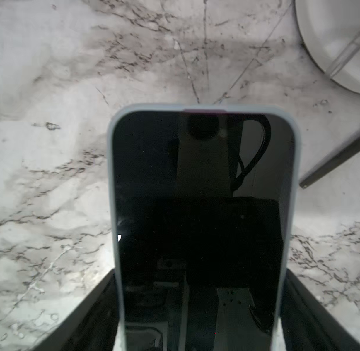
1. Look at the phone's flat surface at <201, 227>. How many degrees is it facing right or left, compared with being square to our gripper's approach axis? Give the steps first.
Normal (right, down, forward): x=-0.13, y=0.23, z=-0.96
Fingers: x=0.09, y=-0.48, z=0.87
Result: 2° left
